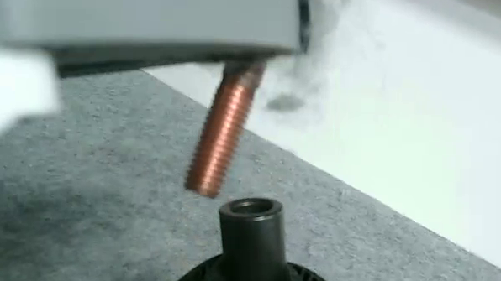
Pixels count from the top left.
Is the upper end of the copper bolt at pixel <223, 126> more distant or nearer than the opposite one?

more distant

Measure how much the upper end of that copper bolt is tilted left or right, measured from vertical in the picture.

21 degrees right

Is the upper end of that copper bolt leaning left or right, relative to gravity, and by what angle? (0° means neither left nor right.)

5 degrees right

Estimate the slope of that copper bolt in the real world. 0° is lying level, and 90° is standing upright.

55 degrees

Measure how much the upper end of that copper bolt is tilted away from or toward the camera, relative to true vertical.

35 degrees away

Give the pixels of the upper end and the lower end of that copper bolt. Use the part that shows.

<250, 56> and <198, 193>

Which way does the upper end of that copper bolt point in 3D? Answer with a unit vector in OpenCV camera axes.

[0.35, -0.92, 0.20]

